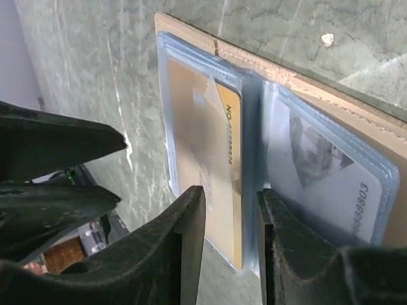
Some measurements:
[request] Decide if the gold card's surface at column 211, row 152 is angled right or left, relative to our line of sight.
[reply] left
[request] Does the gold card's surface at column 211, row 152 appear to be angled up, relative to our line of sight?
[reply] no
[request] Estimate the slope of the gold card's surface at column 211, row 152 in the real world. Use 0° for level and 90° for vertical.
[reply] 1°
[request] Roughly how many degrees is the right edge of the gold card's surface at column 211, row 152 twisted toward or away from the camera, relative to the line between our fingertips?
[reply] toward the camera by 55°
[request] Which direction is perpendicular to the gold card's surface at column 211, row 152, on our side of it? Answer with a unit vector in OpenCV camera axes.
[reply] x=-0.87, y=0.30, z=-0.39
